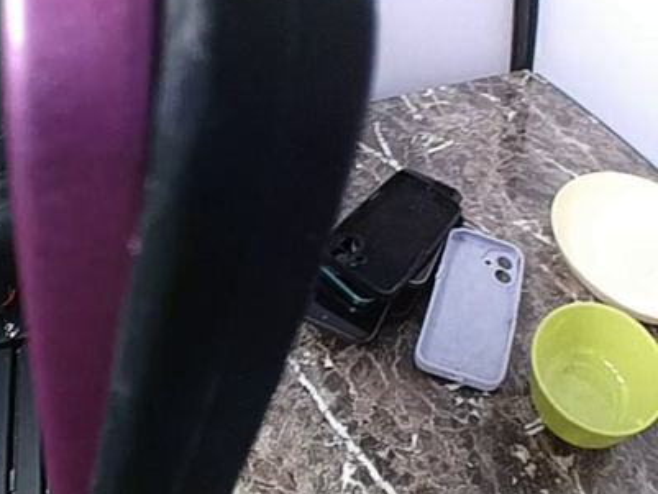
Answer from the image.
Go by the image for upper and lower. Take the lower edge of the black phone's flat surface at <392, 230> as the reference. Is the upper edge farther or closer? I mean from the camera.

farther

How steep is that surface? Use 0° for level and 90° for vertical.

5°

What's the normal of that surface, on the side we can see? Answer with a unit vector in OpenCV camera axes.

(0.08, -0.74, -0.67)

